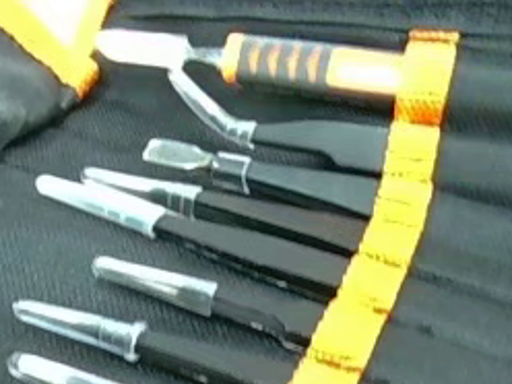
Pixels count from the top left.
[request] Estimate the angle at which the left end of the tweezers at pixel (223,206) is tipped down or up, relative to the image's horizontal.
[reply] up by 13 degrees
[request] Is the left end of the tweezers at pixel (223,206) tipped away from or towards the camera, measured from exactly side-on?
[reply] away from the camera
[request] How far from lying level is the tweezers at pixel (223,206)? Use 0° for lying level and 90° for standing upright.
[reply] 0 degrees
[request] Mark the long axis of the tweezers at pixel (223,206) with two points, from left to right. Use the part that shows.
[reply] (83,173) and (361,239)
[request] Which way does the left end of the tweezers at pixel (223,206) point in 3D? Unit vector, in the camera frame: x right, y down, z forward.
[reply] (-0.94, -0.21, 0.25)
